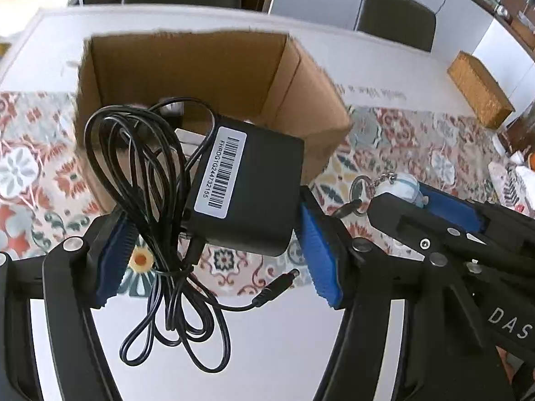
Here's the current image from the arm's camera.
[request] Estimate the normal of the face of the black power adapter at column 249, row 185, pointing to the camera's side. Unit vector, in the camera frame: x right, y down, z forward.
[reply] (0.32, -0.22, -0.92)
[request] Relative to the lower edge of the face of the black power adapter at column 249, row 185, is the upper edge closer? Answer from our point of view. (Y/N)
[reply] N
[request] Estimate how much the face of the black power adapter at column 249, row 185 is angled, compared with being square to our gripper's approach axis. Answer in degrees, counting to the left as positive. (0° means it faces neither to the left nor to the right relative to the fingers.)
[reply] -12
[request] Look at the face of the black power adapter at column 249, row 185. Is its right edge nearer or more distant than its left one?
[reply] more distant
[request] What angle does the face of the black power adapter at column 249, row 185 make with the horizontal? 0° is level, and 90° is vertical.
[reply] 11°
